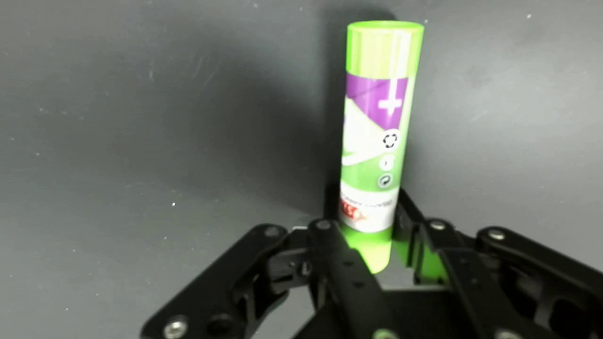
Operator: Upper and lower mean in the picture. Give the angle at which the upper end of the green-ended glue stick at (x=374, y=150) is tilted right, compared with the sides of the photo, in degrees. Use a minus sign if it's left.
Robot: 5
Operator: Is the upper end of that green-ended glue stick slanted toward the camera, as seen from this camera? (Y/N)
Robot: Y
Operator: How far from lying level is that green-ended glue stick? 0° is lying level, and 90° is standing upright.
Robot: 2 degrees
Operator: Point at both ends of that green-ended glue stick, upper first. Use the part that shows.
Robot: (x=386, y=21) and (x=362, y=271)
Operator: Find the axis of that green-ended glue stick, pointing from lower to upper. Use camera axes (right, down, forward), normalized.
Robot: (-0.01, -0.90, -0.44)
